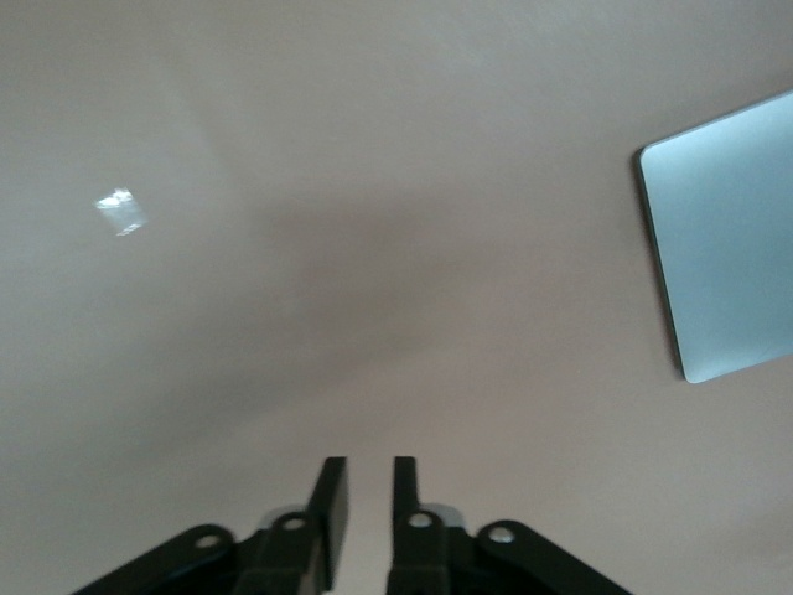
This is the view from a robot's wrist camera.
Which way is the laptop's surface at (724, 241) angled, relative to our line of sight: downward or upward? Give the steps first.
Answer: Normal (right, down, forward): (0.00, 0.33, -0.94)
Result: Down
